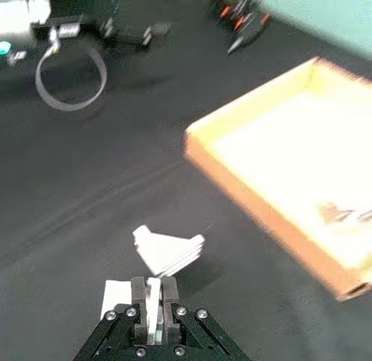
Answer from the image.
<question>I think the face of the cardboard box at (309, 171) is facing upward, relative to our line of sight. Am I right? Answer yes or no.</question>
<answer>Yes.</answer>
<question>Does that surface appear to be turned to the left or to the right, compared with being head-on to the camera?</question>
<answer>Right.</answer>
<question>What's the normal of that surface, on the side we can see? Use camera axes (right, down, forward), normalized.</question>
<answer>[0.08, -0.60, -0.80]</answer>
